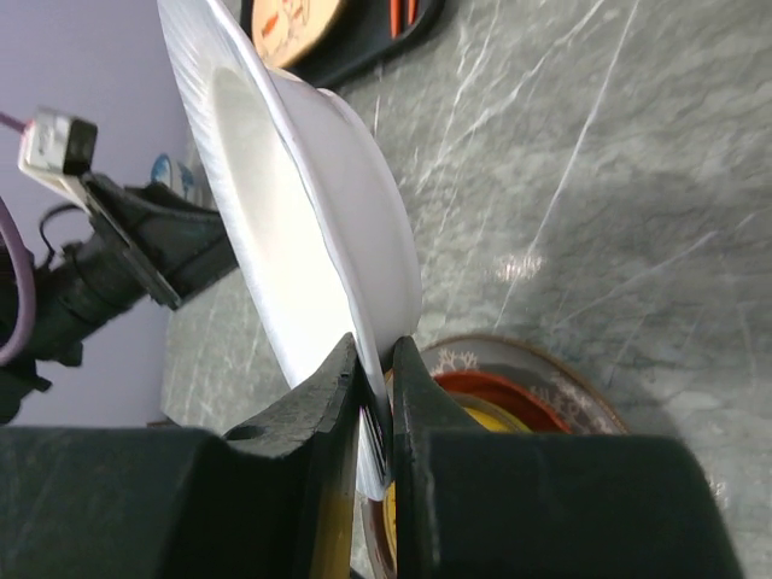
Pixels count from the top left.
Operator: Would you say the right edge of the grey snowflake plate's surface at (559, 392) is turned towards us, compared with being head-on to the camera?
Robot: yes
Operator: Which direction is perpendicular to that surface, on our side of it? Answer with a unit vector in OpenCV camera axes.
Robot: (-0.73, -0.21, -0.64)
